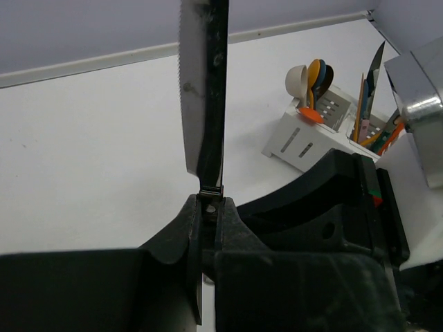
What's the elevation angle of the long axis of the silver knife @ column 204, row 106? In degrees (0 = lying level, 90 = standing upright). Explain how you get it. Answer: Ends: upper column 200, row 0; lower column 207, row 197
Axis, lower to upper (right, down, forward): [0.01, -0.80, -0.61]
Up: [0.16, -0.44, -0.88]
Result: 63°
